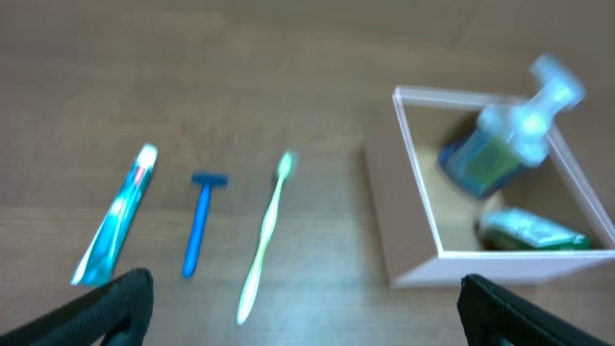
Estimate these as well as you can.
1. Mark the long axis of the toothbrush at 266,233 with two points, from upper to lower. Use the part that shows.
289,151 and 240,325
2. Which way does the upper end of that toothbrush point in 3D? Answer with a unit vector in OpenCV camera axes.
[0.20, -0.85, 0.49]
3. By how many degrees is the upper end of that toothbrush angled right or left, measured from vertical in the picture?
16 degrees right.
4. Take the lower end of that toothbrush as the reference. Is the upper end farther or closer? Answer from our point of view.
Farther.
